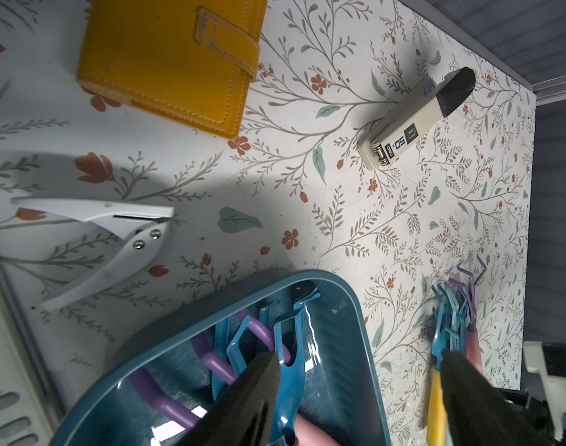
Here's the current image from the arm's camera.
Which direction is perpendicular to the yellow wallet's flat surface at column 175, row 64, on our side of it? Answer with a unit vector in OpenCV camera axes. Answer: x=0.34, y=0.12, z=-0.93
